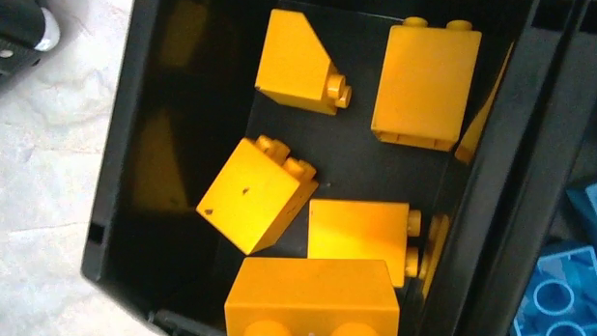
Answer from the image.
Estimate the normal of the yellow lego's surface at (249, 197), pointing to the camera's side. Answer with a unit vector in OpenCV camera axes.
(-0.26, -0.07, -0.96)

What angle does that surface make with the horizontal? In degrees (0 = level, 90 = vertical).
3°

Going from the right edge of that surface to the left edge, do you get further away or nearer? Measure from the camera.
further away

